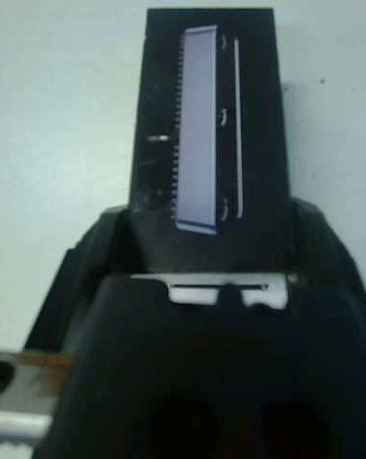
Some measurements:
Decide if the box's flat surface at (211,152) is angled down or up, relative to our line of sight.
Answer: Up
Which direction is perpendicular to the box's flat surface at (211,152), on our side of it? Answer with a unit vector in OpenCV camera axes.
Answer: (-0.15, -0.23, -0.96)
